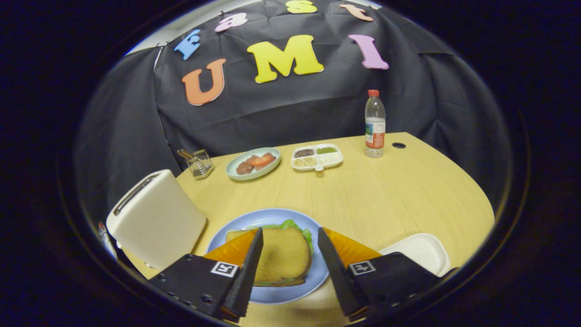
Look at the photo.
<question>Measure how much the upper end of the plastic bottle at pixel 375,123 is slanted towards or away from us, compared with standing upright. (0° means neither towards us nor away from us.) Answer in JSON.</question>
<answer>{"direction": "away", "degrees": 4}</answer>
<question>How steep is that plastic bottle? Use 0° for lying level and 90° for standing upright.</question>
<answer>86 degrees.</answer>
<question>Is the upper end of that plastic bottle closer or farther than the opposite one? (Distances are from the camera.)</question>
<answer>Closer.</answer>
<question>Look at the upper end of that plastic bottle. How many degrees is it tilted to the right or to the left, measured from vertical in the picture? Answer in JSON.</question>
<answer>{"direction": "left", "degrees": 1}</answer>
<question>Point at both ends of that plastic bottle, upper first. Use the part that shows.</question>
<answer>372,89 and 373,157</answer>
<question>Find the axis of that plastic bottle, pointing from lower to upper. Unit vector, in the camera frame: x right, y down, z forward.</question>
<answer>(-0.14, -0.90, -0.41)</answer>
